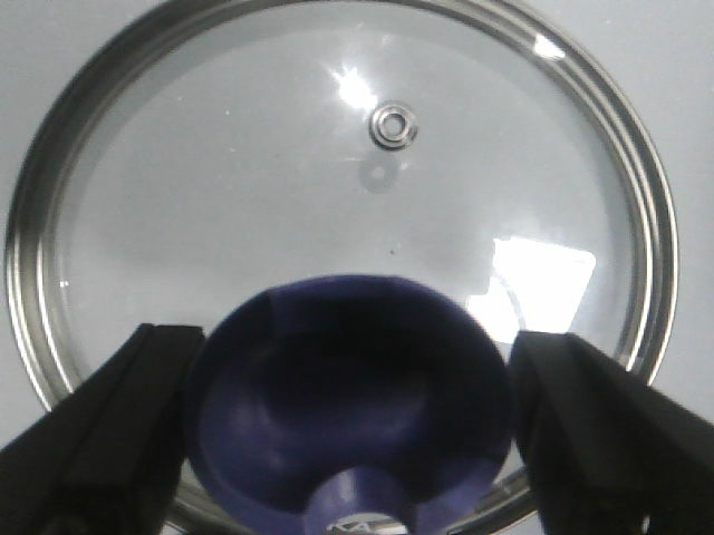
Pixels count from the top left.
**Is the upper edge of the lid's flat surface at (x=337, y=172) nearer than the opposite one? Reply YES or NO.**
YES

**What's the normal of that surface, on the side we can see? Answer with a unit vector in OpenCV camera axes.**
x=0.01, y=0.35, z=-0.94

